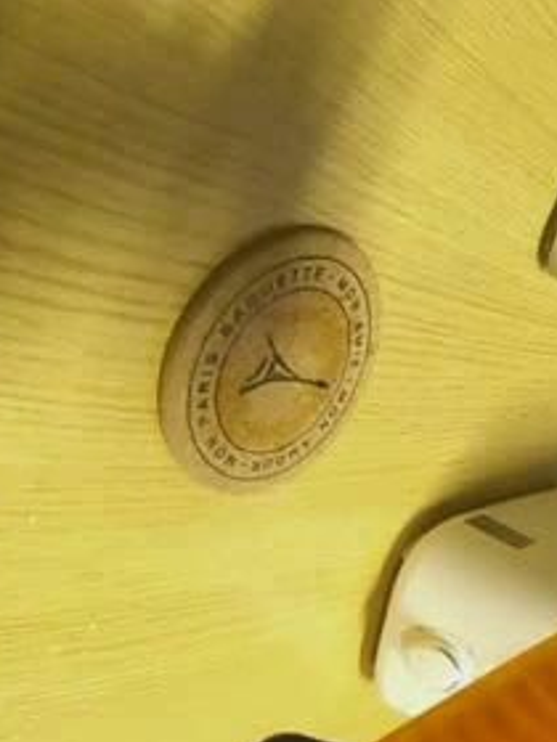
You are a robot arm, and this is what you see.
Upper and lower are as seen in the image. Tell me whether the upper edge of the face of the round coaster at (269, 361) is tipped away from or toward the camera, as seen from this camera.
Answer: Toward.
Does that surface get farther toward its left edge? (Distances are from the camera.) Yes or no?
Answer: No.
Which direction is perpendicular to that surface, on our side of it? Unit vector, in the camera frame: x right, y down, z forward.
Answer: (0.67, 0.36, -0.65)
